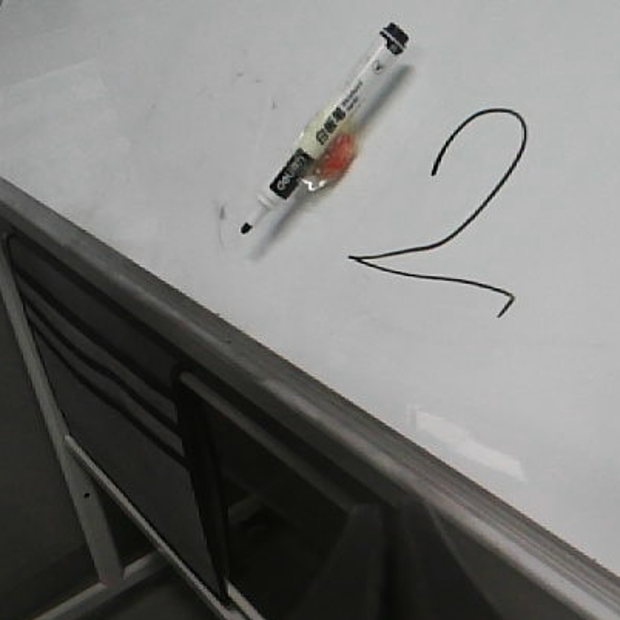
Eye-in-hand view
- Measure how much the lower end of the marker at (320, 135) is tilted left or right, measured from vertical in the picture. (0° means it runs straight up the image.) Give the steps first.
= Ends: lower (243, 233); upper (402, 31)
Result: Left by 38°
